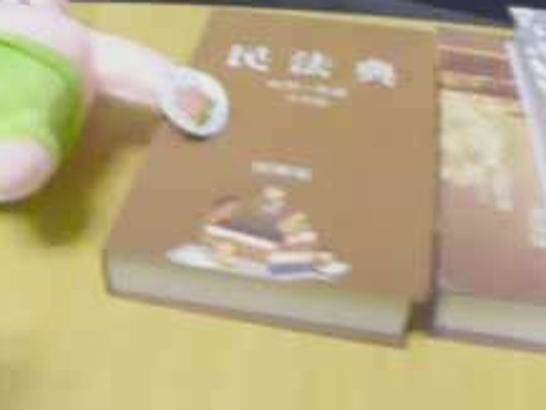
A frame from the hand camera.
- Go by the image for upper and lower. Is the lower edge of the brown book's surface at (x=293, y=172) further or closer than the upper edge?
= closer
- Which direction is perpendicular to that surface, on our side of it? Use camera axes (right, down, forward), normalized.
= x=0.02, y=-0.72, z=-0.70
